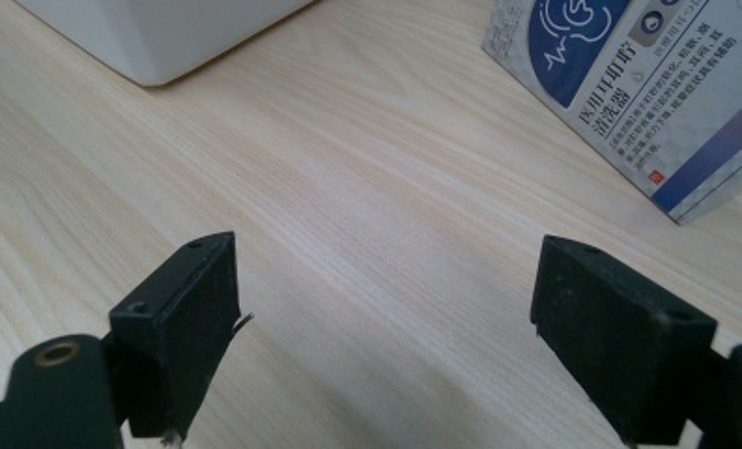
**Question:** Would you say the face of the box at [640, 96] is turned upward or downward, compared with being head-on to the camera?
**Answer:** Down.

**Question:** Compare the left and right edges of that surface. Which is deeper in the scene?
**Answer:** Left.

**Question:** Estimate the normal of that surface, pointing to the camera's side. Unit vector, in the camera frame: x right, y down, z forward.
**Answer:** x=-0.88, y=0.36, z=-0.29

